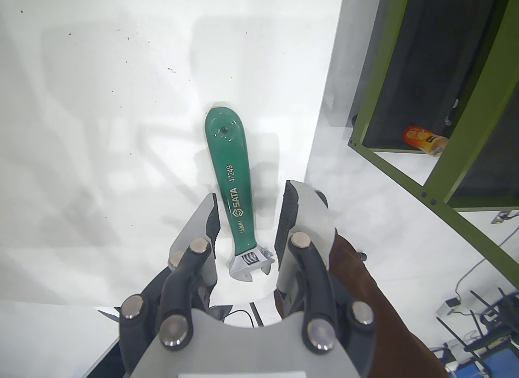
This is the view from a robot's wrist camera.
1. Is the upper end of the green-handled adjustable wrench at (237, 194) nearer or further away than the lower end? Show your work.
Ends: upper (218, 106); lower (254, 280)
Axis, lower to upper (right, down, forward): x=-0.10, y=-0.82, z=-0.56
Result: Nearer.
